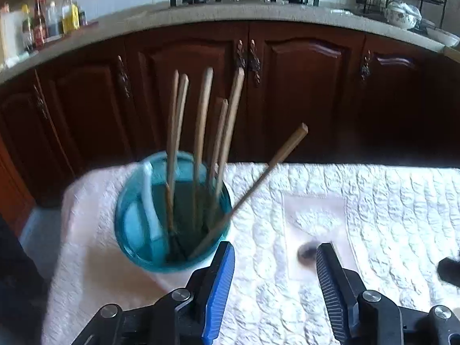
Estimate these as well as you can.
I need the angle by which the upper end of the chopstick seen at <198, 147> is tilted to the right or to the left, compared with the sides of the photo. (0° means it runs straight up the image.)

to the right by 5 degrees

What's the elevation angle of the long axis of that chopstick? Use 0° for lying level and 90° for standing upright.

63 degrees

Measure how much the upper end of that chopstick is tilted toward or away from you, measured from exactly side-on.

toward me by 12 degrees

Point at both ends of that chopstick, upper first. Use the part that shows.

<209, 67> and <194, 229>

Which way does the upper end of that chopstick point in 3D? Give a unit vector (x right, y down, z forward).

x=0.11, y=-0.96, z=-0.27

